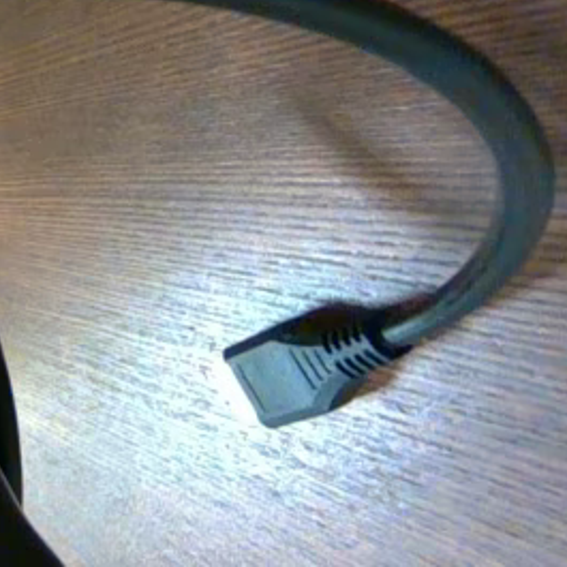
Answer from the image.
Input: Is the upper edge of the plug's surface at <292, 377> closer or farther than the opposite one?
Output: closer
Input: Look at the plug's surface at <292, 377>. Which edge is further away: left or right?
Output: the left edge
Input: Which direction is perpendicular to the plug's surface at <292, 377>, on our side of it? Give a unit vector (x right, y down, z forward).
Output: [-0.64, 0.35, -0.69]
